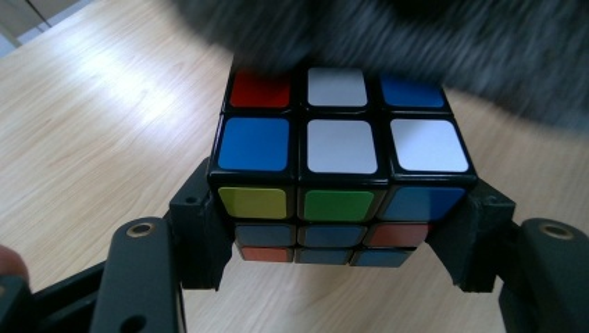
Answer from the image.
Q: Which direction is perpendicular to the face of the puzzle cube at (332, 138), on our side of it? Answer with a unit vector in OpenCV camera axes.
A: [-0.02, -0.50, -0.87]
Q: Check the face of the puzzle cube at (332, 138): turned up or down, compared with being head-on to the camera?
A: up
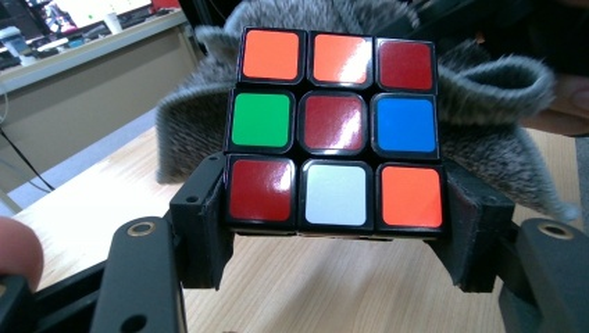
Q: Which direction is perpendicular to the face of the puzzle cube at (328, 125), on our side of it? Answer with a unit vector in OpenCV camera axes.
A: [-0.04, -0.23, -0.97]
